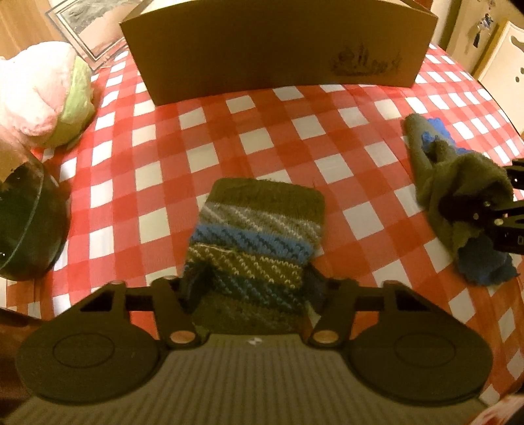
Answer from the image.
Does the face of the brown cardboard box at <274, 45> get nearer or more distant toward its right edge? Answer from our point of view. more distant
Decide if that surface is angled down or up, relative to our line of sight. down
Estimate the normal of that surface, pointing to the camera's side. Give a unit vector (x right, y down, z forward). [0.12, 0.91, -0.41]
